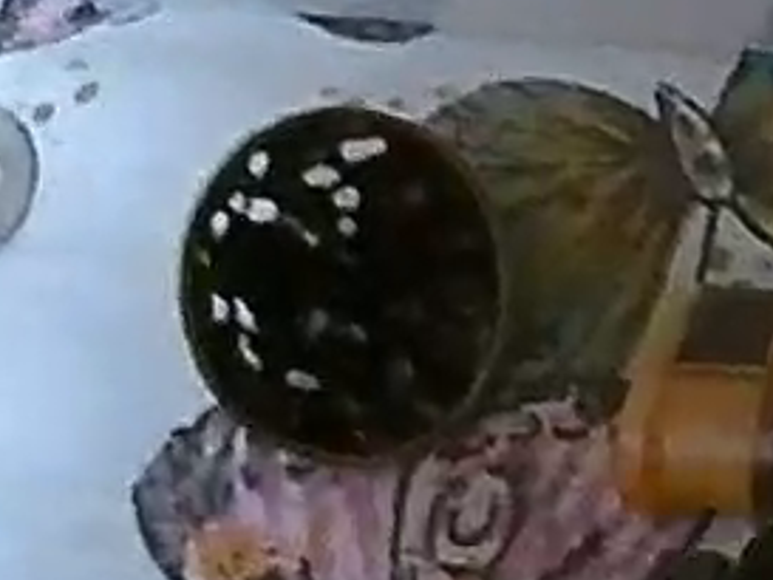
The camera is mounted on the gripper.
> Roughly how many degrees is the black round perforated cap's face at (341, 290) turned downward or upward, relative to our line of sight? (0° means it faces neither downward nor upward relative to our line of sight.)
Down by 9°
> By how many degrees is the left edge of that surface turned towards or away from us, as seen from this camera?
Towards by 16°
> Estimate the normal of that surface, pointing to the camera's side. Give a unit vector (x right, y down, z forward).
(0.29, 0.15, -0.94)
